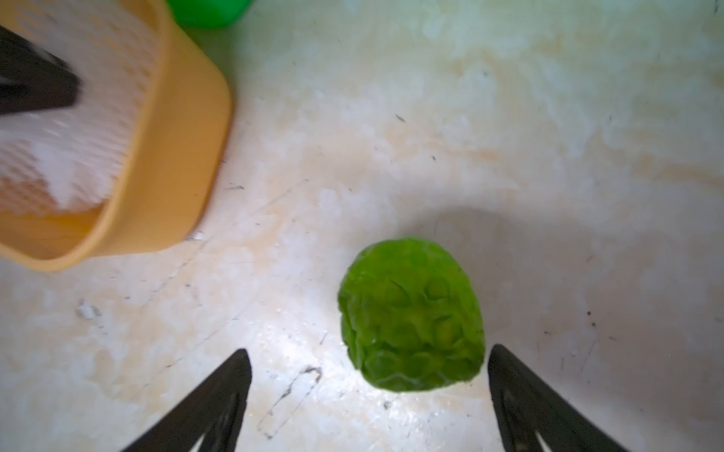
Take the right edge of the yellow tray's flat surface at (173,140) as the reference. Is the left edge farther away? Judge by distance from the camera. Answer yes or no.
No
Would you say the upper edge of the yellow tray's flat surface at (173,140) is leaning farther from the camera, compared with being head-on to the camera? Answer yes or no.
No
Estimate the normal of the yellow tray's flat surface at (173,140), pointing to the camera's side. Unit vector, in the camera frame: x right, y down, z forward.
(0.96, 0.26, -0.09)
